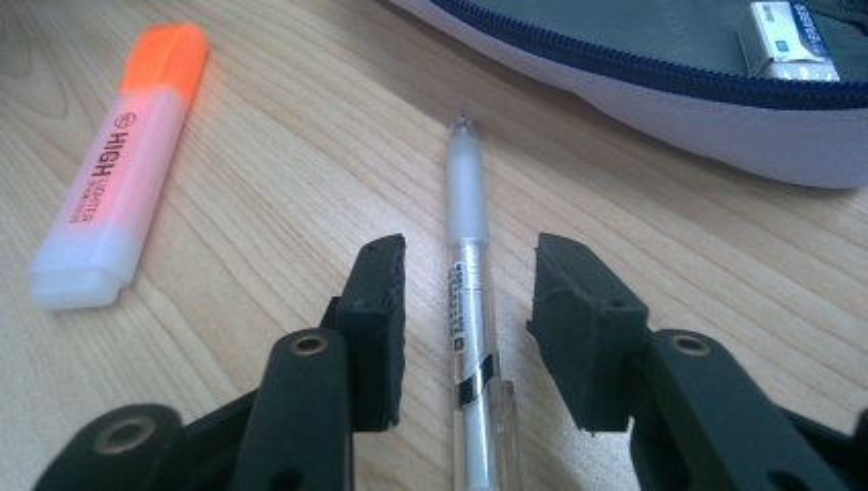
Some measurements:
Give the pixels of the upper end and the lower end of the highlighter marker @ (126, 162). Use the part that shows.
(182, 18) and (68, 311)
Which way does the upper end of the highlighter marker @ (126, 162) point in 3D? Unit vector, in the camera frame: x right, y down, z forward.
[-0.07, -0.85, 0.52]
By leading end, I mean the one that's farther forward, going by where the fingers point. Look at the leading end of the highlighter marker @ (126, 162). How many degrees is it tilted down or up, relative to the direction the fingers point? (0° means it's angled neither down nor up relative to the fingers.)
42 degrees up
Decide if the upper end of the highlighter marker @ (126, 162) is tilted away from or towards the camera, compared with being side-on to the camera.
Away from the camera
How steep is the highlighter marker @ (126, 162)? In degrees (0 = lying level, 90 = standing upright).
0 degrees
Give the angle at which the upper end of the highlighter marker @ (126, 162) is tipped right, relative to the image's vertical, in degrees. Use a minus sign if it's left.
21
